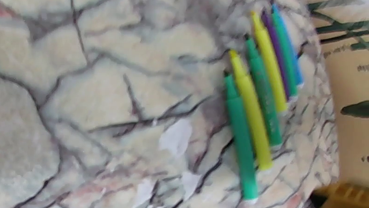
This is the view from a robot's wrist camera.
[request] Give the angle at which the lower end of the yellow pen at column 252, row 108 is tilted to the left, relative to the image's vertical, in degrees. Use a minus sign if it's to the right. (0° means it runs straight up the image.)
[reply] -16
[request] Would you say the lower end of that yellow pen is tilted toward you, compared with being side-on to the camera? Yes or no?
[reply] no
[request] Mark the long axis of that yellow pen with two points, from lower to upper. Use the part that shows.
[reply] column 266, row 169 and column 232, row 49
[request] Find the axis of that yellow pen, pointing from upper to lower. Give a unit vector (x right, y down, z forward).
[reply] (0.32, 0.94, 0.09)
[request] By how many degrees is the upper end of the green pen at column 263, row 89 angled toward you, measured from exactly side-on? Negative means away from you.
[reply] 5
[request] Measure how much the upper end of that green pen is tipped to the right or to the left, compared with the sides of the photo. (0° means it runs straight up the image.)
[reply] 15° to the left
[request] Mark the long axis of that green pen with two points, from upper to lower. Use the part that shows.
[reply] column 246, row 34 and column 276, row 146
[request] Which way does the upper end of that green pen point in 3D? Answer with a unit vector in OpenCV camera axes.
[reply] (-0.28, -0.96, -0.06)
